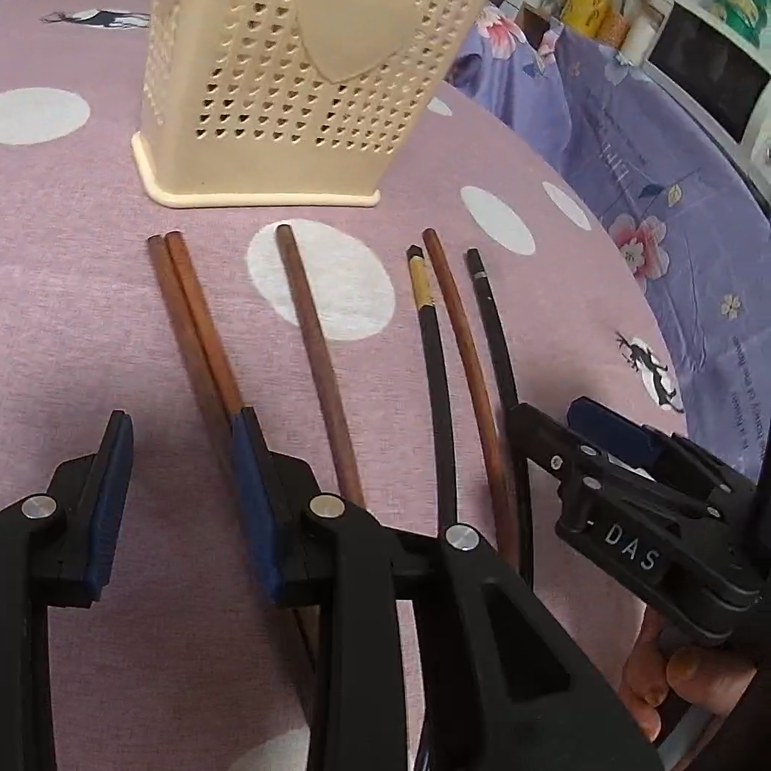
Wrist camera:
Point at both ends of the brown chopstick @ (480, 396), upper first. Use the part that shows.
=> (425, 230) and (509, 568)
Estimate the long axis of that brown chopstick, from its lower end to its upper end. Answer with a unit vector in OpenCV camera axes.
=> [-0.17, -0.88, 0.44]
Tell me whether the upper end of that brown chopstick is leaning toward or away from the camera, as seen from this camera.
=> Away
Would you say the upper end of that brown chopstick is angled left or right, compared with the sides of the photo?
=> Left
